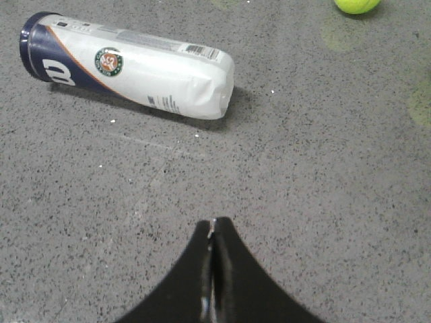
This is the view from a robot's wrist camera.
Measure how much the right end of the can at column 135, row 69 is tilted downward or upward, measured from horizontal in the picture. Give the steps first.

Ends: right column 232, row 92; left column 19, row 41
Result: downward by 13°

